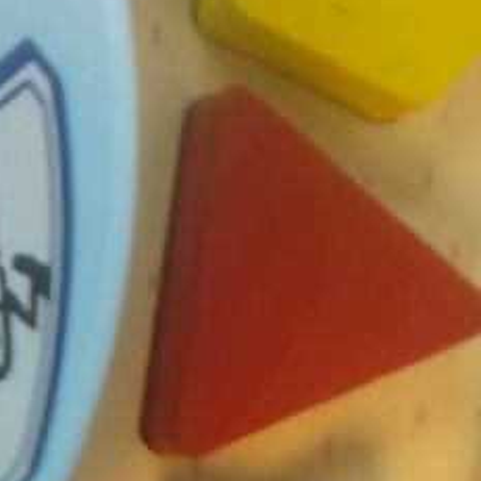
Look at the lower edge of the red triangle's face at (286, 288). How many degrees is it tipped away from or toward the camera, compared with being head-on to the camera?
0 deg.

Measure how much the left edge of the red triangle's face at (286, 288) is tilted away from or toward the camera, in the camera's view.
Toward by 25 deg.

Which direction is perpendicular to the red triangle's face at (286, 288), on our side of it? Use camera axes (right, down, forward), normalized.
[0.40, -0.03, -0.92]

